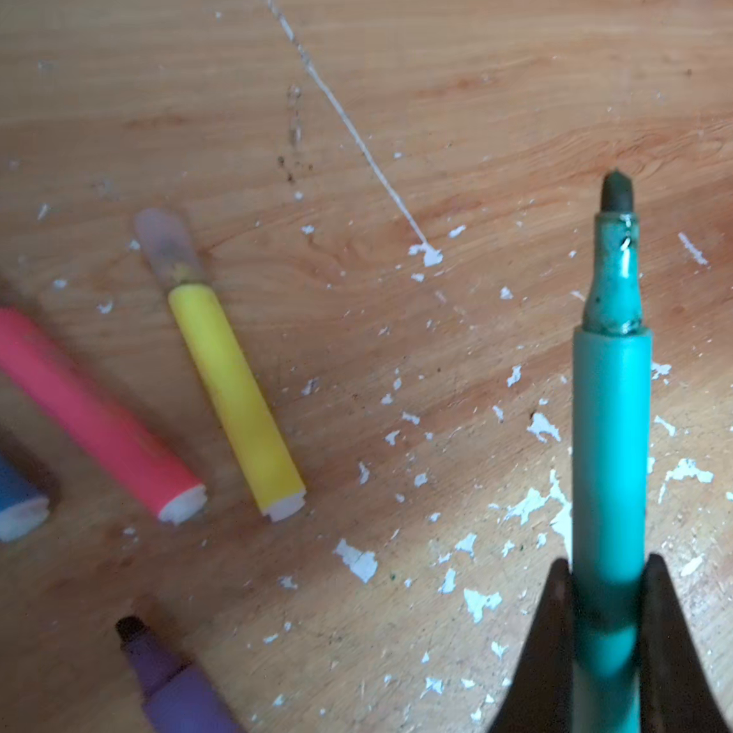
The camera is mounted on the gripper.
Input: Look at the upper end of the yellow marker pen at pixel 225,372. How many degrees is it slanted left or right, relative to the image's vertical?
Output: left by 24°
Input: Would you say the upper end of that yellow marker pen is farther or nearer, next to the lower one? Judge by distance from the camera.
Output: farther
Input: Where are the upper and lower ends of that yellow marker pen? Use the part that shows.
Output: 151,208 and 289,515
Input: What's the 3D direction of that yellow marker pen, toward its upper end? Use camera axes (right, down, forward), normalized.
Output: (-0.41, -0.86, 0.29)
